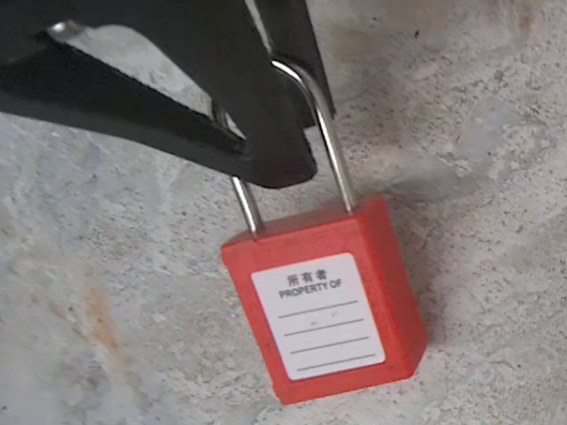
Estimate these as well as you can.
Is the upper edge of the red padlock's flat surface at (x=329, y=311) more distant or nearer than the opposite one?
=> nearer
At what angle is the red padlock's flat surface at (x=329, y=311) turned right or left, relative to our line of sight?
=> left by 24°
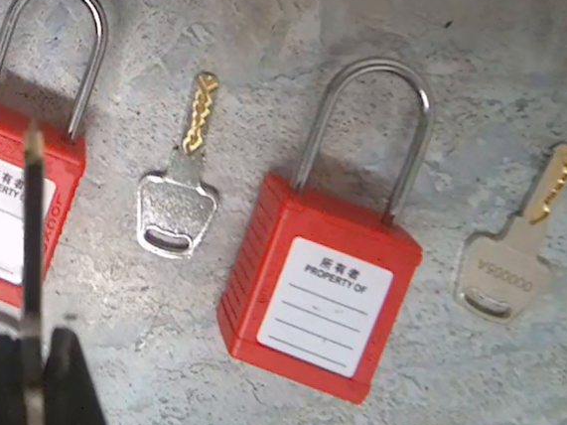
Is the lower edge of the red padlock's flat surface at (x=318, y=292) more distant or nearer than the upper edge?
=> more distant
